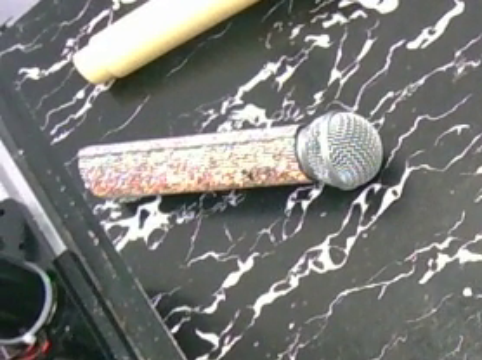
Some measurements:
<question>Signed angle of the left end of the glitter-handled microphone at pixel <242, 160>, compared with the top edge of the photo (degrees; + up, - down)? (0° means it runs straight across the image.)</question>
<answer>-6</answer>
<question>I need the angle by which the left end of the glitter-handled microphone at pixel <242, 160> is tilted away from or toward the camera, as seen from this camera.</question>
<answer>Away from the camera by 38 degrees</answer>
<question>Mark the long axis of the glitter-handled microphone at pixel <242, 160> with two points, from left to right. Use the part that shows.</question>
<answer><82, 177> and <381, 145></answer>
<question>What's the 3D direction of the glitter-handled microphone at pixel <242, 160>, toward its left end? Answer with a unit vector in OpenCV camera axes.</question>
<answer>(-0.79, 0.13, 0.60)</answer>
